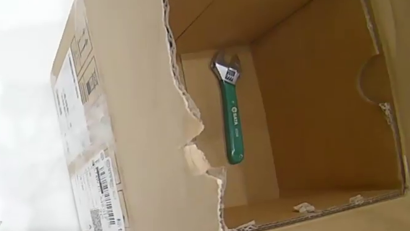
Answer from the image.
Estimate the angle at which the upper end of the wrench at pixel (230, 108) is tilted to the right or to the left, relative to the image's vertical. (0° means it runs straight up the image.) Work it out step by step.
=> Ends: upper (224, 49); lower (235, 164)
Result: to the left by 6°
